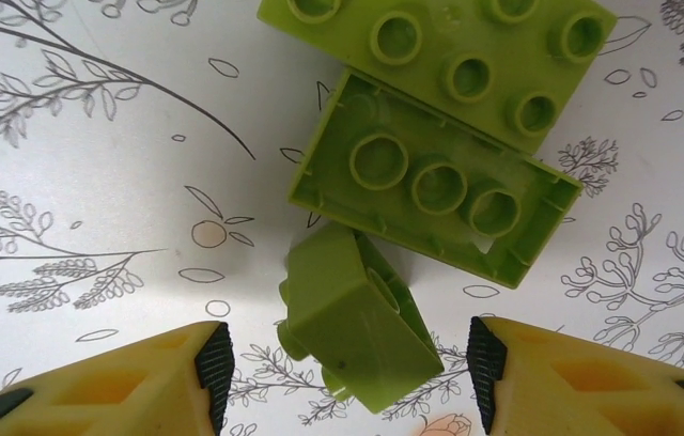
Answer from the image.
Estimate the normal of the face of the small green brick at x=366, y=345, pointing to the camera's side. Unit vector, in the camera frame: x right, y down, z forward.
x=0.14, y=0.40, z=-0.91
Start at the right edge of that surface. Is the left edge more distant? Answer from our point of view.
no
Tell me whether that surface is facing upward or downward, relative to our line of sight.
down
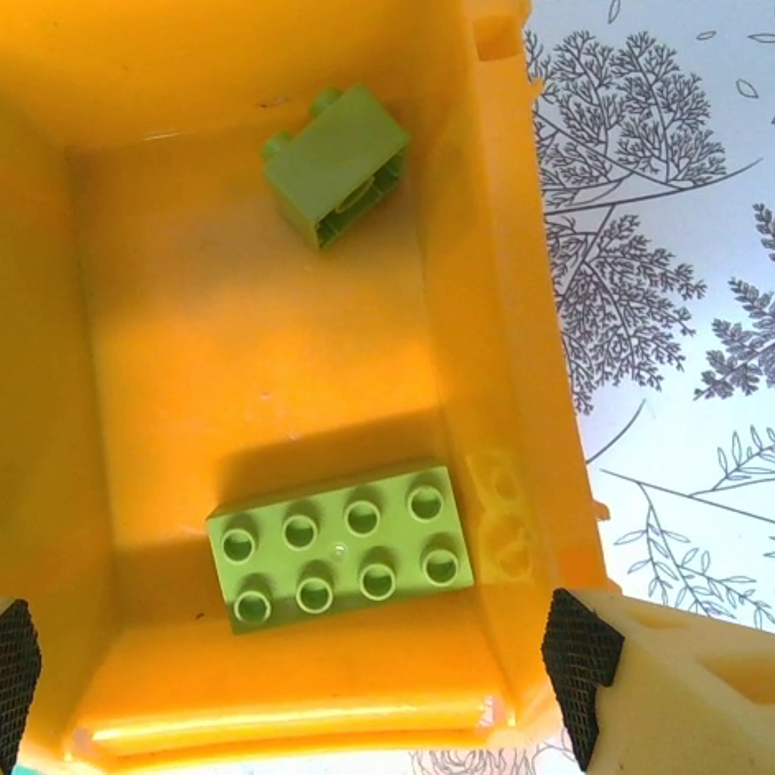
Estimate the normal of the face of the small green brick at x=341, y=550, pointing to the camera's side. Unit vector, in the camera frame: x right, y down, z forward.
x=0.09, y=-0.03, z=-1.00
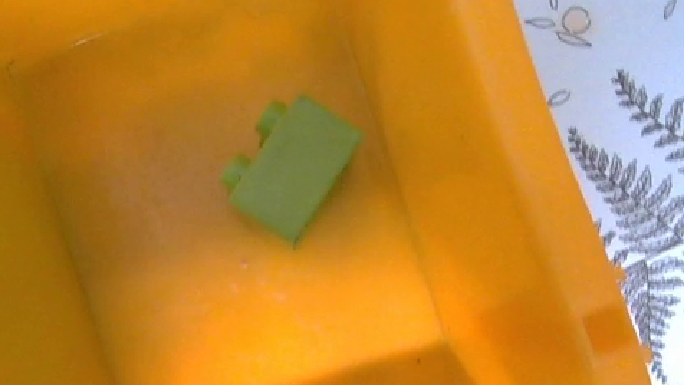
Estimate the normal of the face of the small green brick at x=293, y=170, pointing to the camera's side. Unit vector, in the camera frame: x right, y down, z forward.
x=0.13, y=-0.17, z=-0.98
